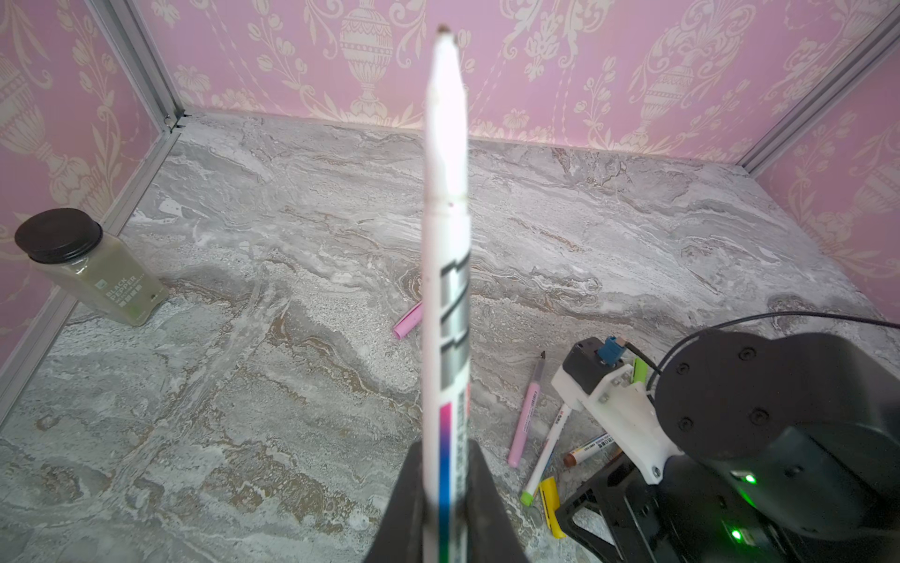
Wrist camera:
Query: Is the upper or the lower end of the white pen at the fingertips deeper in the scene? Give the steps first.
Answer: Ends: upper (x=443, y=26); lower (x=447, y=562)
Axis, lower to upper (right, down, forward): x=-0.01, y=-0.98, z=-0.19
Result: the lower end
